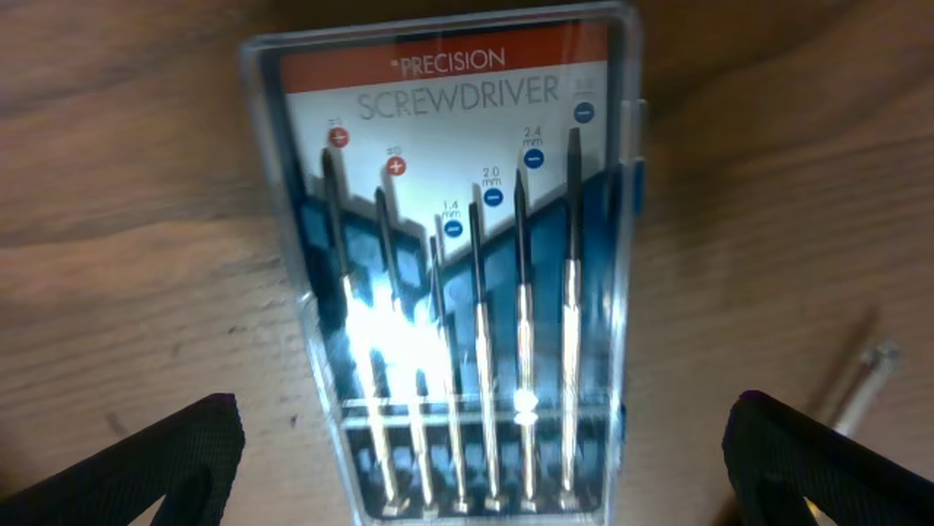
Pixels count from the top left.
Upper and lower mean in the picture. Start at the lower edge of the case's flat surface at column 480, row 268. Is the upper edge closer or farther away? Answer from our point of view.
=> Closer.
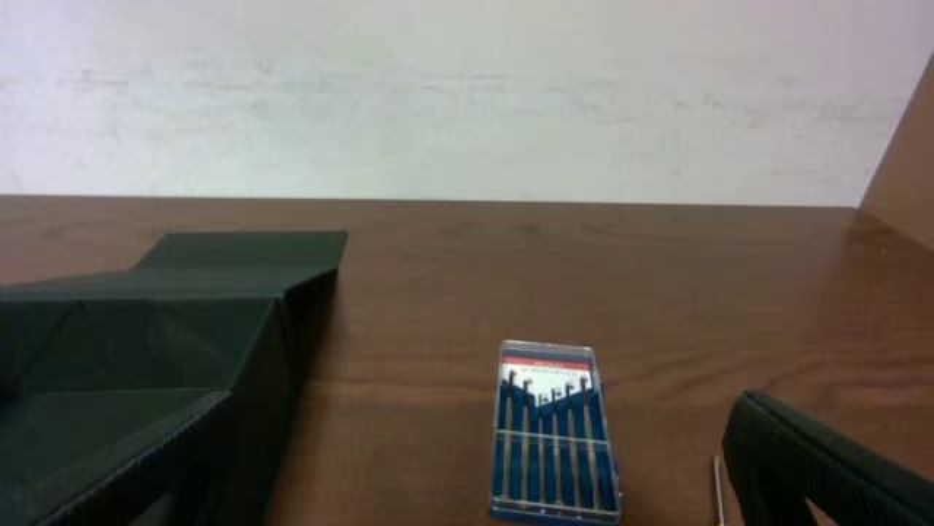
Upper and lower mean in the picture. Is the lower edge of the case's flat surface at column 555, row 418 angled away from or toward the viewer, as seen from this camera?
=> Toward.
